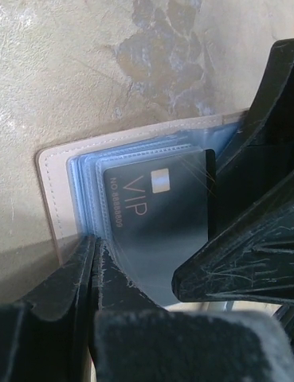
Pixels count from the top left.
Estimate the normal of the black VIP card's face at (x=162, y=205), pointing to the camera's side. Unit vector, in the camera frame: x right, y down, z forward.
(0.26, 0.27, -0.93)
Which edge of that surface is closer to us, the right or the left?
The left edge.
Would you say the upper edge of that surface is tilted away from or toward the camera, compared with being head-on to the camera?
Toward the camera.
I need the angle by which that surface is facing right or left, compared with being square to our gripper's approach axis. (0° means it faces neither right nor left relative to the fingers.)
Right by 10°.
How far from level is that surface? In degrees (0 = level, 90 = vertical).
35°.
